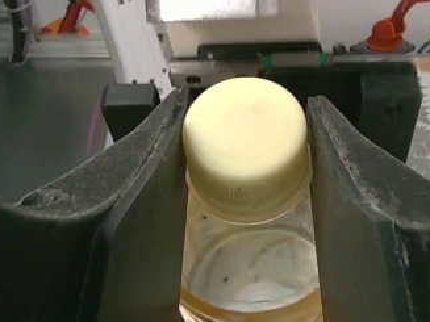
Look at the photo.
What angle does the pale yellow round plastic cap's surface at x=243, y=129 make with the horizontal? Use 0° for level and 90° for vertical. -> 8°.
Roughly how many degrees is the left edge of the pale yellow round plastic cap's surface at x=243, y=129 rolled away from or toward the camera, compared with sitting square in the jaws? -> 1° toward.
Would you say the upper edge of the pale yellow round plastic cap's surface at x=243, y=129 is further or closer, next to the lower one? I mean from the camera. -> Further.
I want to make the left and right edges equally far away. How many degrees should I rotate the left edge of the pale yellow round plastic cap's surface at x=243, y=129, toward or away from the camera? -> 0°.
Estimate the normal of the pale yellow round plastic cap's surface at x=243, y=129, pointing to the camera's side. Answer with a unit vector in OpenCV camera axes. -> [-0.05, -0.49, -0.87]
